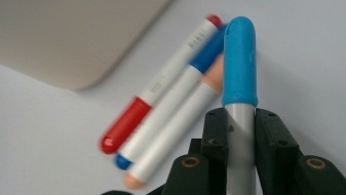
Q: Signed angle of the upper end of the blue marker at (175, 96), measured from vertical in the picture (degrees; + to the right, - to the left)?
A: 38
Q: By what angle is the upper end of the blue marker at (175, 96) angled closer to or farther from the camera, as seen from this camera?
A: Farther by 5 degrees
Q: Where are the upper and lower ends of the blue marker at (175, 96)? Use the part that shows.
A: (228, 29) and (119, 167)
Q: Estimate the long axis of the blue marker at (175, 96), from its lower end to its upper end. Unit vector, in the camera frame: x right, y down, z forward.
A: [0.61, -0.79, 0.07]
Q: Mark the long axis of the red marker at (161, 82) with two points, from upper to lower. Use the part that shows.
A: (217, 16) and (103, 151)
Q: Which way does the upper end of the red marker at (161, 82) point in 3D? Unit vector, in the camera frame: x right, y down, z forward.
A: [0.63, -0.77, 0.07]
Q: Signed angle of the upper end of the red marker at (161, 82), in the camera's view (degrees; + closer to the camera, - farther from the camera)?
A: -6
